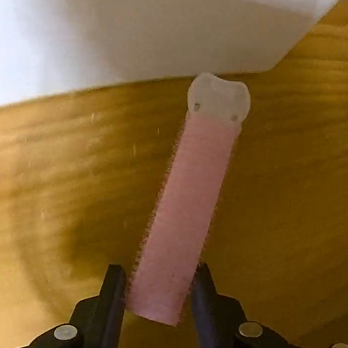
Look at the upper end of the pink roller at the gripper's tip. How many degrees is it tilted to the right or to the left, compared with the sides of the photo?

Right by 17°

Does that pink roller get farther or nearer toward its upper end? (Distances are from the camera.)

Farther

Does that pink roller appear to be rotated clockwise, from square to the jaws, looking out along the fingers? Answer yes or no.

Yes

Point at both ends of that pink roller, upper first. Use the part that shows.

<224, 76> and <148, 319>

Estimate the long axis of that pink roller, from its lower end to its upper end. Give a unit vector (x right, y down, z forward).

(0.30, -0.90, 0.33)

